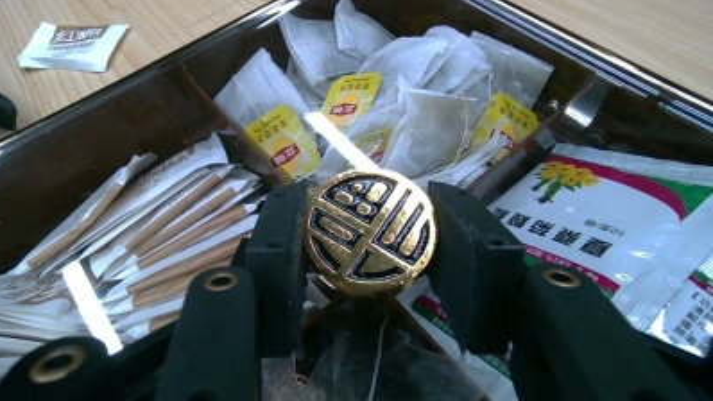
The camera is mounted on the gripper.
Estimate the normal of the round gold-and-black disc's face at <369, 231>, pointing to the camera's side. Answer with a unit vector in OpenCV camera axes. [0.07, -0.43, -0.90]
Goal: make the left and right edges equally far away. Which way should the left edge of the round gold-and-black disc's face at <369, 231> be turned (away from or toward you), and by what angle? turn it away from me by 6°
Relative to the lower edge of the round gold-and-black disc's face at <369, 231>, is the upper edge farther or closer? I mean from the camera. farther
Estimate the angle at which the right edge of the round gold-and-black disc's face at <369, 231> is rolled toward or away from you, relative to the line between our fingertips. 0°
